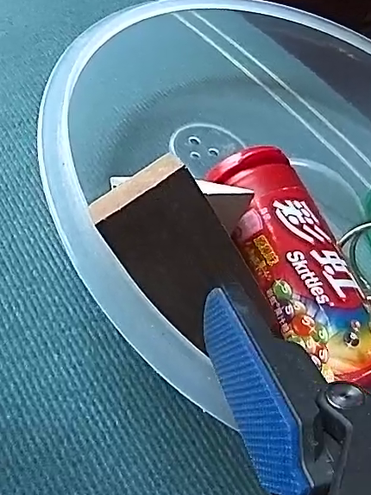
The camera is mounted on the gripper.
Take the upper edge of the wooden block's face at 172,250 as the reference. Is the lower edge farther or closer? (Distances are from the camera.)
Farther.
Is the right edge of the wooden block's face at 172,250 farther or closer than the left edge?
Farther.
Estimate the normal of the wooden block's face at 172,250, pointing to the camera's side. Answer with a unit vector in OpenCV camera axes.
[0.32, 0.30, -0.90]
